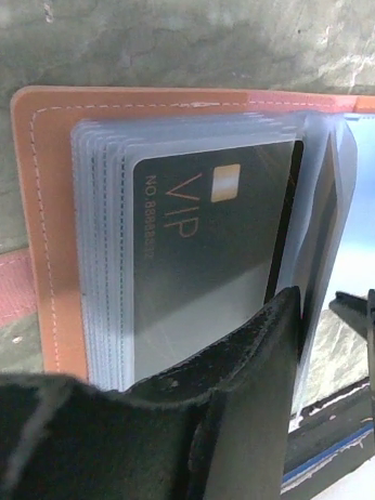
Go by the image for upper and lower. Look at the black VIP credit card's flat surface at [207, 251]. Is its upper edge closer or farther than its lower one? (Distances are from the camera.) Closer.
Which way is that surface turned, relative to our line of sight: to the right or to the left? Right.
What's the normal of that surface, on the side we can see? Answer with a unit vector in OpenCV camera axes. x=0.51, y=0.52, z=-0.69
